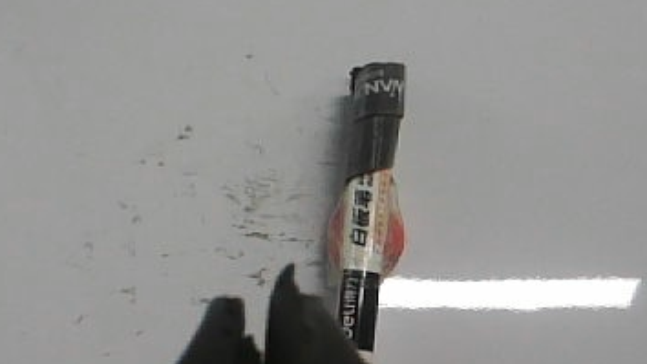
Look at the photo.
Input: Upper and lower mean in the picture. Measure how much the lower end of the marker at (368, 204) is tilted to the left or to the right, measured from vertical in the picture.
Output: 6° left
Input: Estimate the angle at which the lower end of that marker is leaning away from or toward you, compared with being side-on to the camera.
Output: 8° toward
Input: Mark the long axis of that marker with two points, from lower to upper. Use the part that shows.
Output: (353, 349) and (383, 62)
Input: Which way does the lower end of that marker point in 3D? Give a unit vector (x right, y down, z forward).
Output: (-0.11, 0.98, -0.15)
